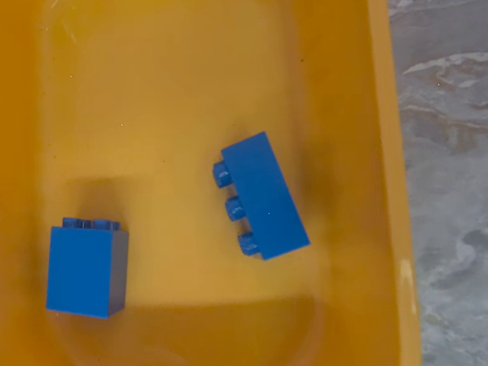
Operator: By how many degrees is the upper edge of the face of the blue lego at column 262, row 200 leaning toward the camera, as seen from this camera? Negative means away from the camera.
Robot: -5
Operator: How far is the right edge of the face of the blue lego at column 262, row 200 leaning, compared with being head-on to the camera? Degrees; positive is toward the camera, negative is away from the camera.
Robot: -5
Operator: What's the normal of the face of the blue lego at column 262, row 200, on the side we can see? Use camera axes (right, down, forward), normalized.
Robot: [0.05, -0.12, -0.99]
